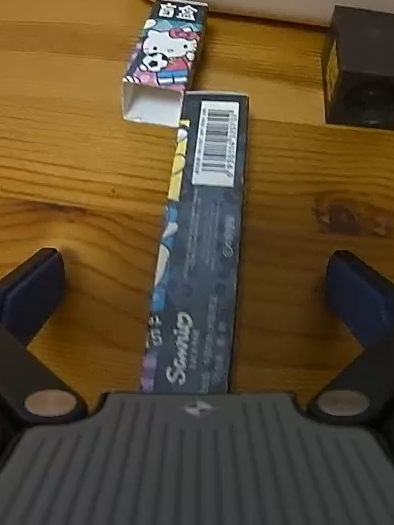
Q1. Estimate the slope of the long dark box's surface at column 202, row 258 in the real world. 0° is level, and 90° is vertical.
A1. 2 deg

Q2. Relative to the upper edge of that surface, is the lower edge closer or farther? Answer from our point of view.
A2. Closer

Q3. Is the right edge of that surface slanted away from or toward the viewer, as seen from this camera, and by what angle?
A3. 0 deg

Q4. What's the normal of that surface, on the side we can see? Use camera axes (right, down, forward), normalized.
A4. [-0.01, -0.39, -0.92]

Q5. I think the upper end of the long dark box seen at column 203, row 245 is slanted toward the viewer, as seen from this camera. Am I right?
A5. No

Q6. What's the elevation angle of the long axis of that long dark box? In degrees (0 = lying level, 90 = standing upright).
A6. 0 deg

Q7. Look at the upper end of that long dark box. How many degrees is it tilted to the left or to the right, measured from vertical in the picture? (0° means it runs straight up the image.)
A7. Right by 8 deg

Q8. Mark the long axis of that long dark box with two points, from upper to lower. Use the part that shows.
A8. column 222, row 91 and column 182, row 397

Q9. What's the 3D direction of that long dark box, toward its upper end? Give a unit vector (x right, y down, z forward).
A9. [0.12, -0.92, 0.38]

